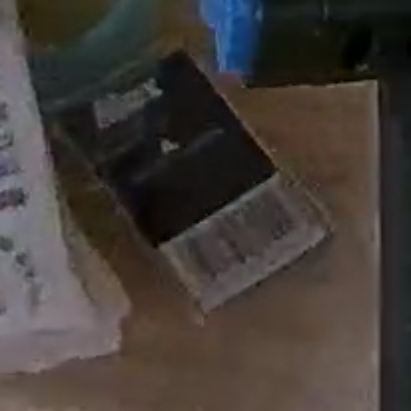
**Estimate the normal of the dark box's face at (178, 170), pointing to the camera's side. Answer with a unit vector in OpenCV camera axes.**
[0.08, -0.12, -0.99]

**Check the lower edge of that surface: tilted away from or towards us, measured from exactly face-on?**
towards us

